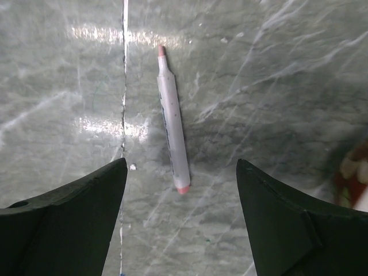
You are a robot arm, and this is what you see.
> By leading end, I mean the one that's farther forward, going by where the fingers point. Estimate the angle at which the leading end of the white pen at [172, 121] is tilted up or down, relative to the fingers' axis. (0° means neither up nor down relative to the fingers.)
Up by 60°.
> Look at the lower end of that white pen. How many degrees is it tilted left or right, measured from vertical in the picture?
Right by 9°.
